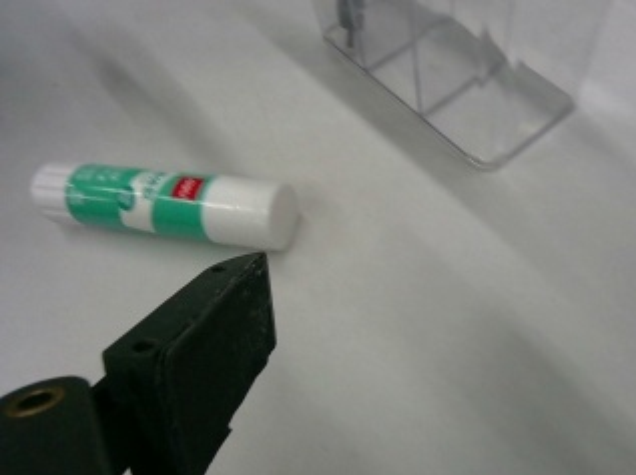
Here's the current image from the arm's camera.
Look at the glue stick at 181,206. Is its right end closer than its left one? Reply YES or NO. YES
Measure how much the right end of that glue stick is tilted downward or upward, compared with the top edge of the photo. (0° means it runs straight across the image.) down by 7 degrees
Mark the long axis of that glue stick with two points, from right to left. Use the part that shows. 297,221 and 30,187
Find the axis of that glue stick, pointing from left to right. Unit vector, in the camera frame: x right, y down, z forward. [0.93, 0.12, -0.34]
